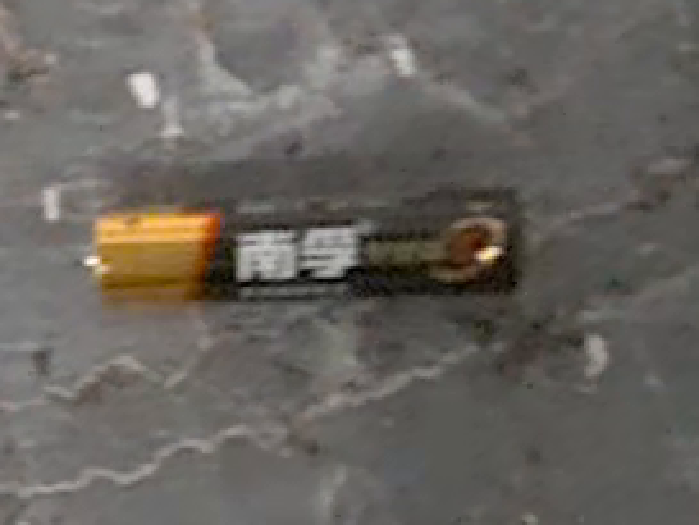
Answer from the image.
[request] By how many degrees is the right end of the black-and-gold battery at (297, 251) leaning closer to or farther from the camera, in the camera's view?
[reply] 1 degree farther
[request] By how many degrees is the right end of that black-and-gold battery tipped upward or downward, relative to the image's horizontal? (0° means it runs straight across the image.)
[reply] 1 degree up
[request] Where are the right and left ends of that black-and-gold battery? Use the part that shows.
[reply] (521, 248) and (88, 254)
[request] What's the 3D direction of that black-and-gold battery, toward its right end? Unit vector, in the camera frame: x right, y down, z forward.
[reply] [1.00, -0.01, 0.04]
